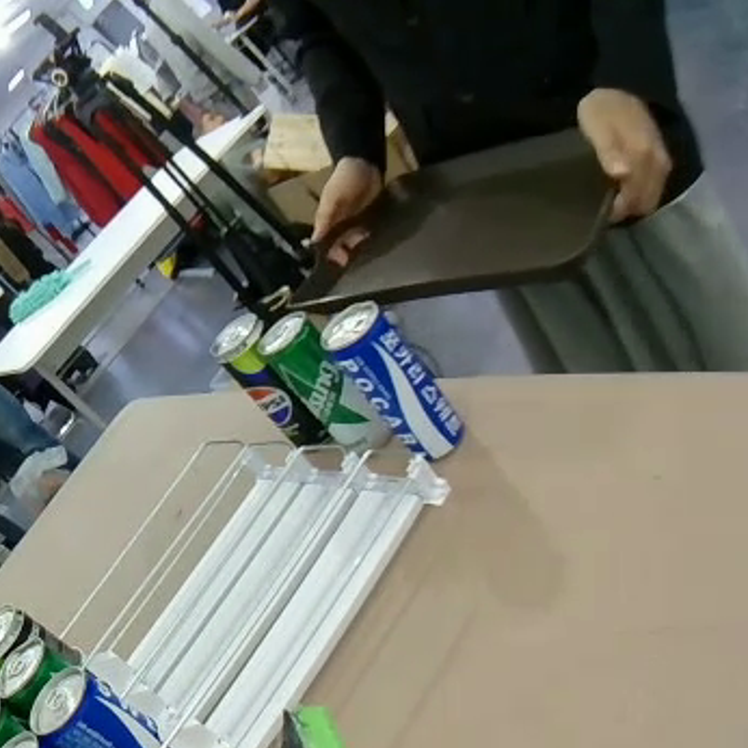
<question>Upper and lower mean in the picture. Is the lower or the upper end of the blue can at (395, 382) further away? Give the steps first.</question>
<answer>Ends: upper (336, 315); lower (451, 450)
Axis, lower to upper (right, down, forward): [-0.59, -0.67, -0.46]
Result: The lower end.</answer>
